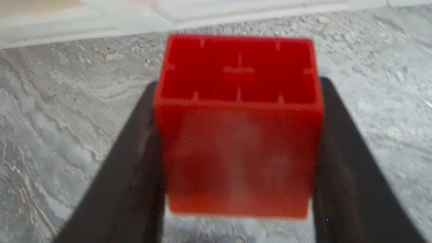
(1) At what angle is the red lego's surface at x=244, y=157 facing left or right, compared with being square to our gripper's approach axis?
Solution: 2 degrees left
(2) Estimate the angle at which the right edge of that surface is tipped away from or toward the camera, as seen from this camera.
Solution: 2 degrees toward
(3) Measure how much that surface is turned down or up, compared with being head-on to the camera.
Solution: 57 degrees down
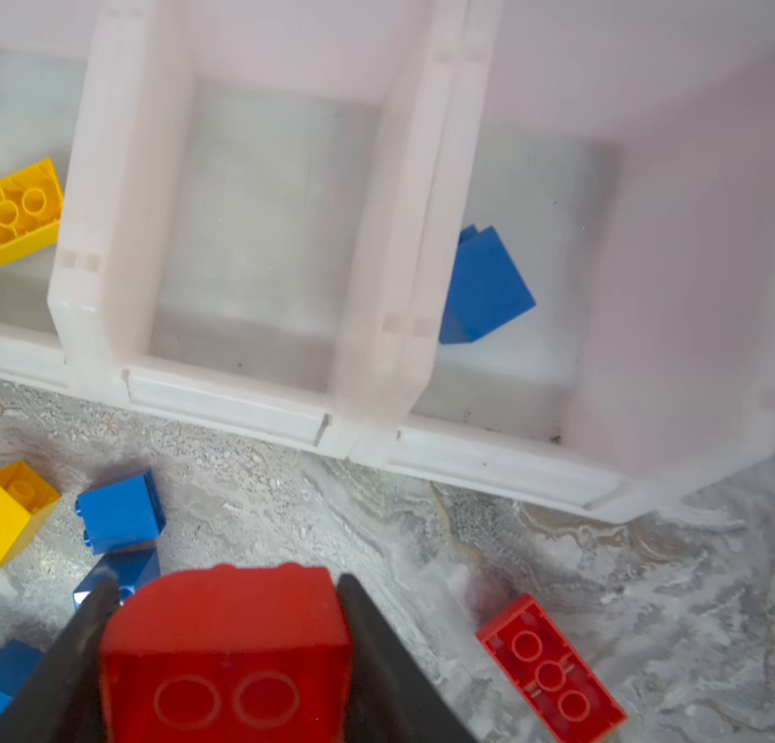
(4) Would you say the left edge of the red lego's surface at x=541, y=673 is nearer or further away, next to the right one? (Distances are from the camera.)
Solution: nearer
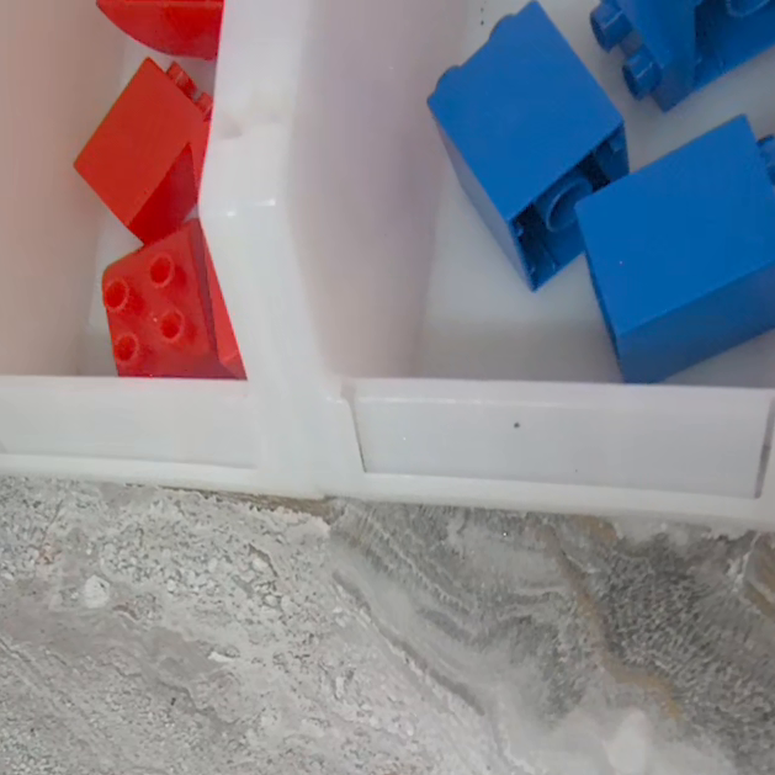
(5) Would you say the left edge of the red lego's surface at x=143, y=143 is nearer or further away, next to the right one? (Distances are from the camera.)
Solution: further away
